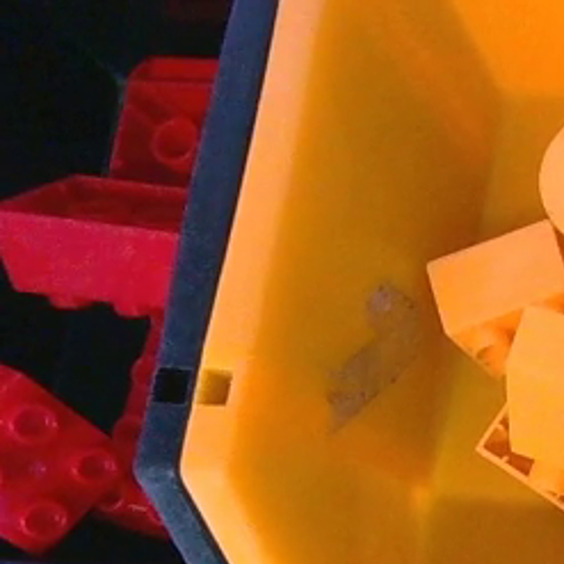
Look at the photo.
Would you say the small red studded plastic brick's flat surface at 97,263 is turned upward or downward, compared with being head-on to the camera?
down
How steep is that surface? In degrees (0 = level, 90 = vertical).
40°
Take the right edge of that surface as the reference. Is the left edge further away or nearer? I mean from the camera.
further away
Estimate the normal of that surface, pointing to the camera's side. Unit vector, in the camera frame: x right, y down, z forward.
(-0.51, 0.36, -0.78)
